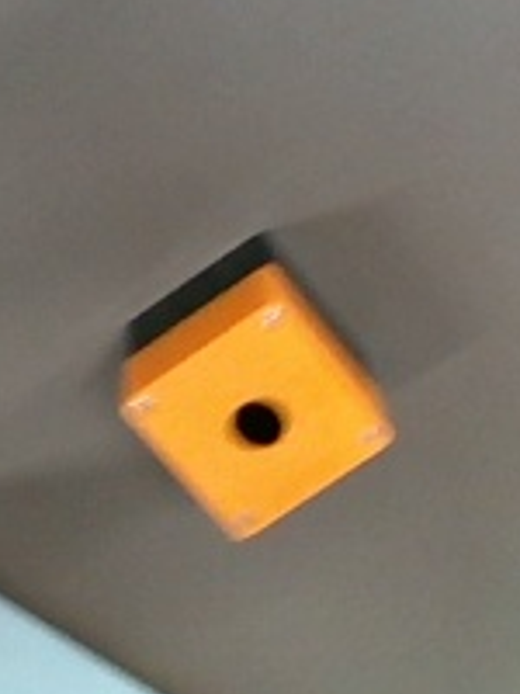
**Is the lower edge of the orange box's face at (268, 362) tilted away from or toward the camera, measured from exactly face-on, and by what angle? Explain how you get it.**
Normal (right, down, forward): x=0.07, y=0.49, z=-0.87
Result: Away by 30 degrees.

